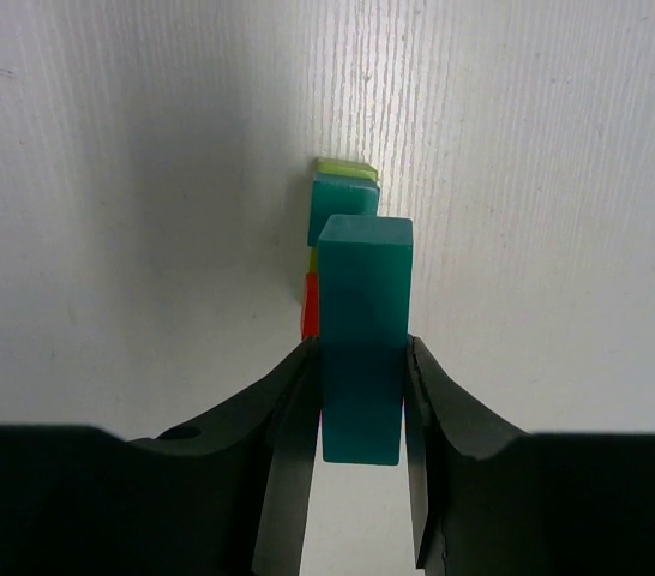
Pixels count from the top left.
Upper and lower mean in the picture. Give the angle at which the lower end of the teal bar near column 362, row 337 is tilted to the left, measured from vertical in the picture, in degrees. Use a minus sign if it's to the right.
3

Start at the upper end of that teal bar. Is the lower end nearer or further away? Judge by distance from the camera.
Further away.

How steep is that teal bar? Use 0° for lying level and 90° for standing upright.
0 deg.

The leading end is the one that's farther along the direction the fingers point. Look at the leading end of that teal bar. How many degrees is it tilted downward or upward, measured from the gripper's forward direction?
61 deg up.

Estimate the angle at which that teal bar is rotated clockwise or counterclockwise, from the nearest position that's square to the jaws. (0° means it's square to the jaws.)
3 deg CW.

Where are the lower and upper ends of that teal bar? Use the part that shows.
column 356, row 463 and column 368, row 216

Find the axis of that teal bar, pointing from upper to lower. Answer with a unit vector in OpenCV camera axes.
[-0.02, 0.93, 0.37]

